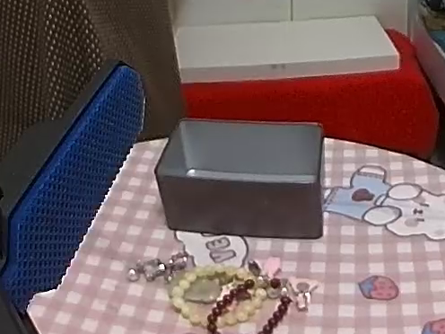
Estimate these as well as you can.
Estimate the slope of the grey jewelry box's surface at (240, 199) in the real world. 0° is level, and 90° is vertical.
89°
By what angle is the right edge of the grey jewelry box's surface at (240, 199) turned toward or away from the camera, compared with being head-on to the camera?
toward by 13°
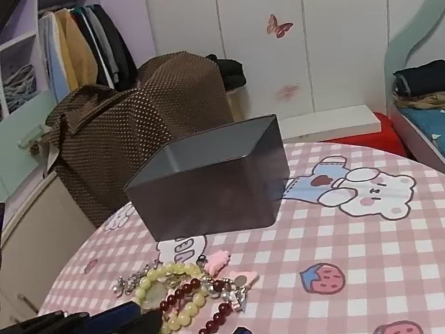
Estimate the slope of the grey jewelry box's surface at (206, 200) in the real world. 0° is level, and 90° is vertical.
90°
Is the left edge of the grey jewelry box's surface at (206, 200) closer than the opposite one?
nope
